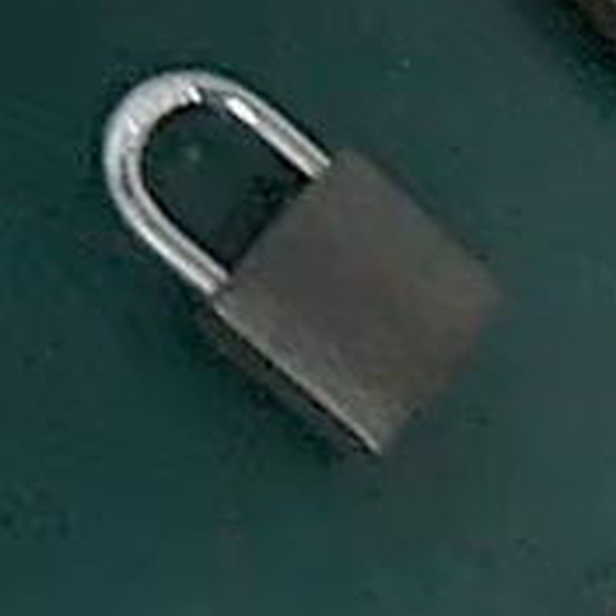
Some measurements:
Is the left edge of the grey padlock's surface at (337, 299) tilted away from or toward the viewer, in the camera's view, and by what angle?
21 degrees toward

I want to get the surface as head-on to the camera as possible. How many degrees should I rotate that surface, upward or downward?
turn it 18 degrees down

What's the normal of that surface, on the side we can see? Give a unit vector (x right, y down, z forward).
[0.34, -0.28, -0.90]

